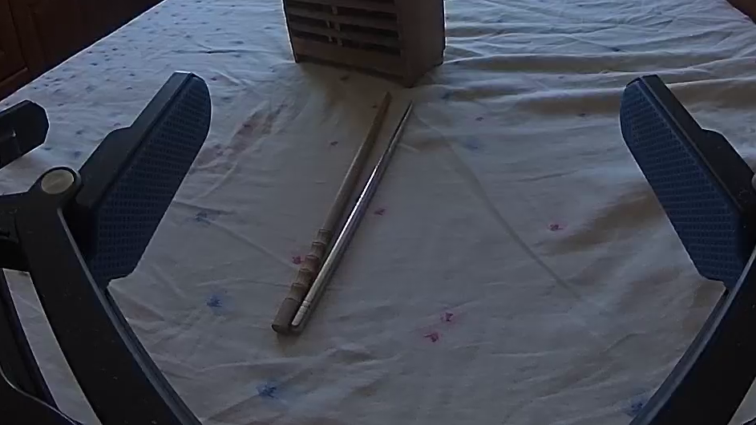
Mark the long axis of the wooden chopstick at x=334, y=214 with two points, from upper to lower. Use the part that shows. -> x=390, y=92 and x=277, y=332
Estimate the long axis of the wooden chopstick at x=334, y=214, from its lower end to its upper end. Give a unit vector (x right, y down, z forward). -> [0.22, -0.66, 0.72]
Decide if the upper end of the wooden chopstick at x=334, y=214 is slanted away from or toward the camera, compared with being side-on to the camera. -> Away
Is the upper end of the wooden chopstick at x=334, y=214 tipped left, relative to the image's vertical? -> No
